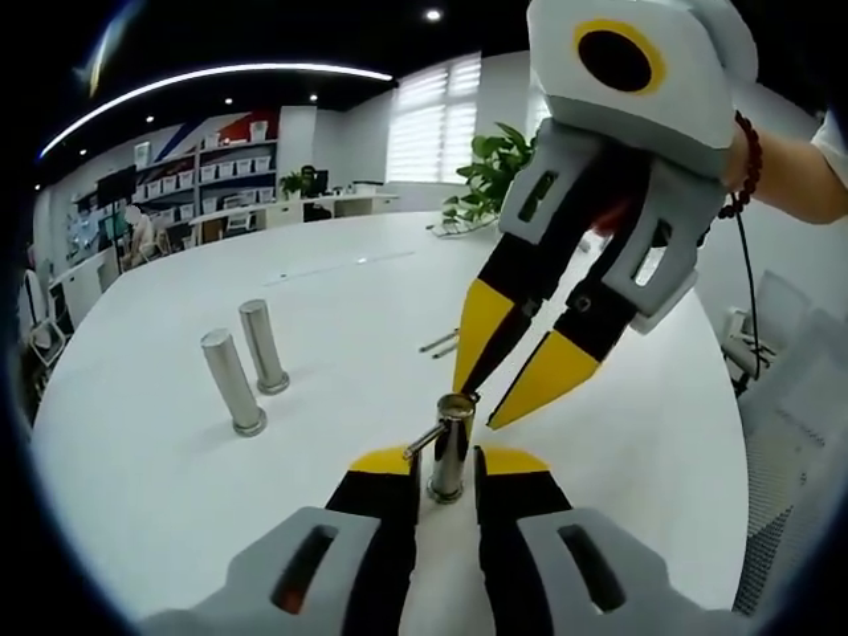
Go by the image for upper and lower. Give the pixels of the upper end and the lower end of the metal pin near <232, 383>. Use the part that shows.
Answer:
<212, 331> and <257, 434>
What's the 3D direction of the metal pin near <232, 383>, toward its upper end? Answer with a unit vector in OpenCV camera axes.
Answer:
(0.03, -0.89, -0.46)
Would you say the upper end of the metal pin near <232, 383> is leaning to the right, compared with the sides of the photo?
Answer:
No
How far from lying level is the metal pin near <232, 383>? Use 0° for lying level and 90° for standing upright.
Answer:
89°
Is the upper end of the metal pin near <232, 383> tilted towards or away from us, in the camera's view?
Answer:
Towards
